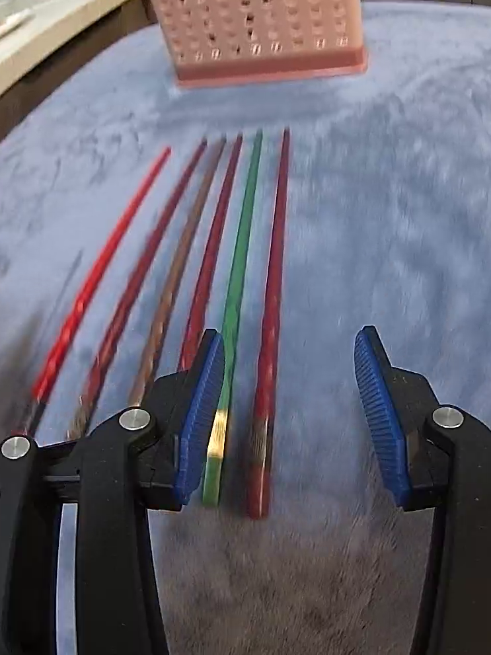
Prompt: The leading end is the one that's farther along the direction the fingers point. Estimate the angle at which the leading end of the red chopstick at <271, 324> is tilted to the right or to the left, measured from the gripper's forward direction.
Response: 3 degrees right.

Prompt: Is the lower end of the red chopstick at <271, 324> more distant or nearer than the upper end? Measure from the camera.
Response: Nearer.

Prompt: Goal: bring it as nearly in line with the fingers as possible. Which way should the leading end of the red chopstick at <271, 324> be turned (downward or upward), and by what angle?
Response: Turn it 33 degrees down.

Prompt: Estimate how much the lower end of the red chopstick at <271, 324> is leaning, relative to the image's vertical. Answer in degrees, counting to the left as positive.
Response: 4

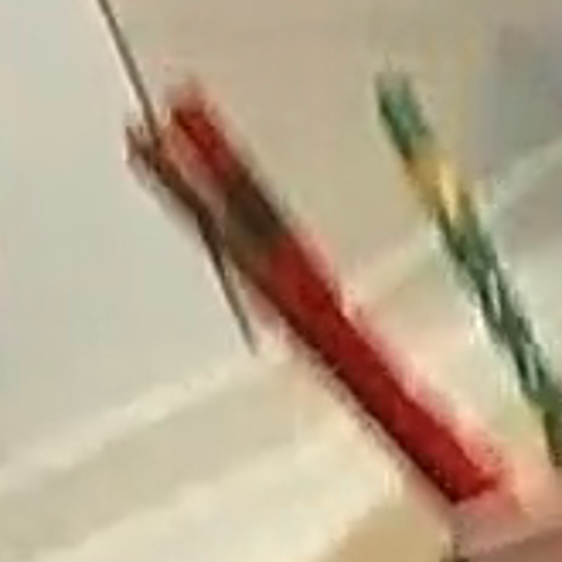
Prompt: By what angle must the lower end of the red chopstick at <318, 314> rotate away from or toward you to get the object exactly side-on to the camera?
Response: Turn it 4 degrees toward me.

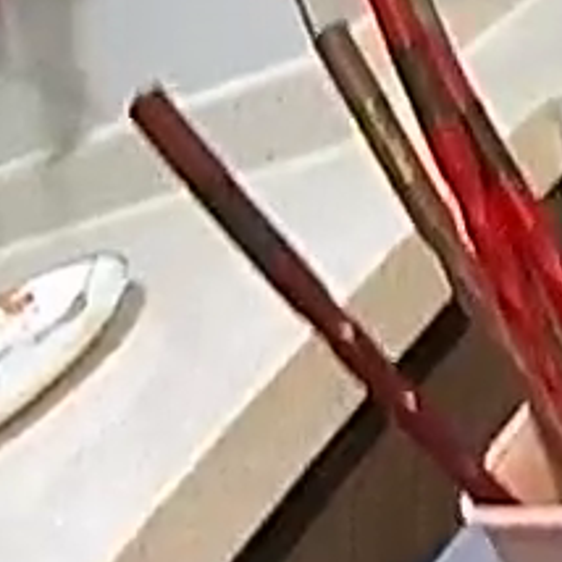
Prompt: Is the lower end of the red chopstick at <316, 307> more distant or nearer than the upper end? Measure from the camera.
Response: More distant.

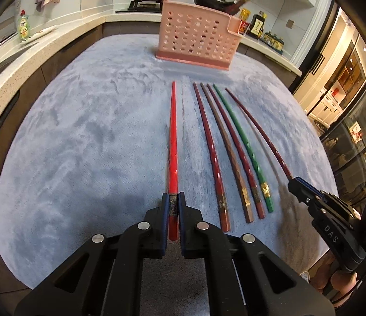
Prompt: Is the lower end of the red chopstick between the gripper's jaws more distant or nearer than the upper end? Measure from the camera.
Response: Nearer.

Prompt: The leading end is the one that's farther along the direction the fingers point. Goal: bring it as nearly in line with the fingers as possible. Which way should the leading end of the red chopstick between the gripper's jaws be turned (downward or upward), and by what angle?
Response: Turn it 40 degrees down.

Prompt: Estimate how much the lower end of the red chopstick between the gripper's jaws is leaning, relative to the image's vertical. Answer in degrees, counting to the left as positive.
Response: 0

